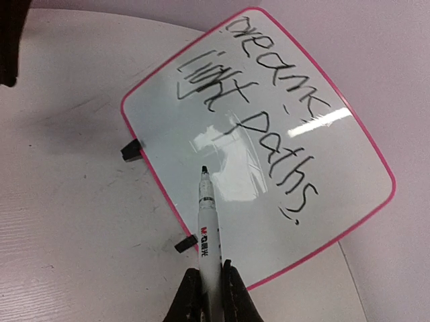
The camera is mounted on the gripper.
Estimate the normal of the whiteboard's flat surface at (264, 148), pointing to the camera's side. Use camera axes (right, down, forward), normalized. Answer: x=-0.25, y=-0.05, z=-0.97
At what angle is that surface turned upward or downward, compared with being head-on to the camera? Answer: upward by 6 degrees
